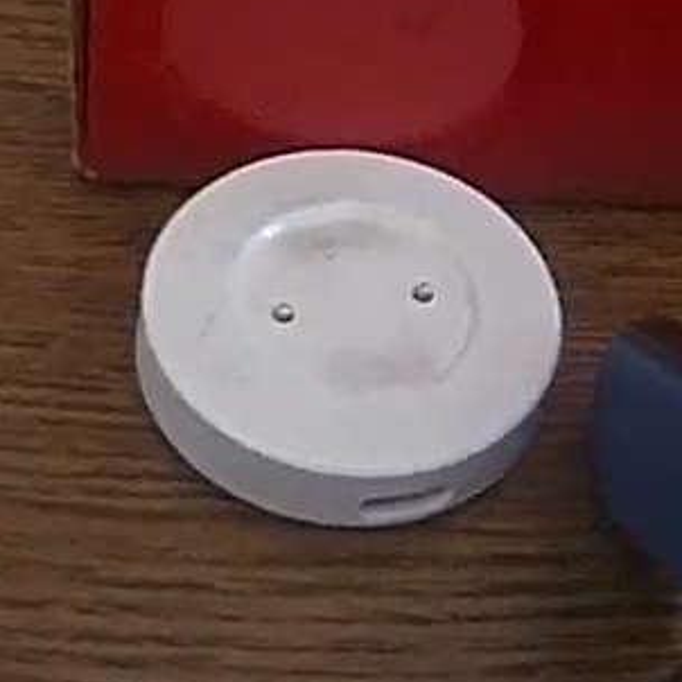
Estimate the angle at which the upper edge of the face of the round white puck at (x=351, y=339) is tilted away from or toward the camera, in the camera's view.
35° away

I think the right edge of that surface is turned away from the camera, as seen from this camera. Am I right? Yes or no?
Yes

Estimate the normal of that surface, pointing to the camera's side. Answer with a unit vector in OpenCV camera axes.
(0.13, -0.56, -0.82)

